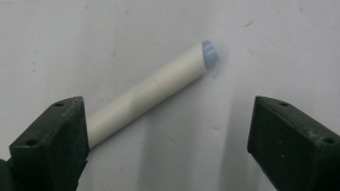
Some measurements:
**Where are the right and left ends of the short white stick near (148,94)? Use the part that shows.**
(215,48) and (83,138)

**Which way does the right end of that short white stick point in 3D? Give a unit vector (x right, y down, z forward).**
x=0.83, y=-0.55, z=-0.05

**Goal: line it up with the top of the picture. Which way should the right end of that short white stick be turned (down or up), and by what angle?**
turn it down by 34 deg

